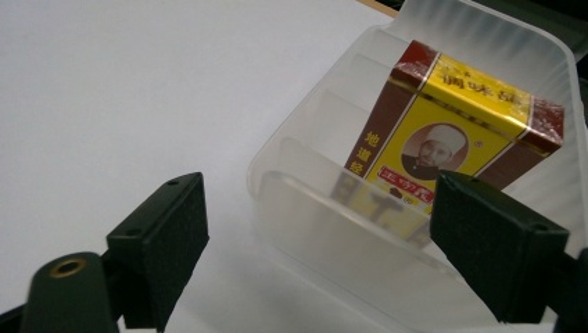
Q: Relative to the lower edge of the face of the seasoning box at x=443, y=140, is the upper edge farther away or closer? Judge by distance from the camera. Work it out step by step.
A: Normal (right, down, forward): (-0.44, 0.68, -0.59)
Result: closer
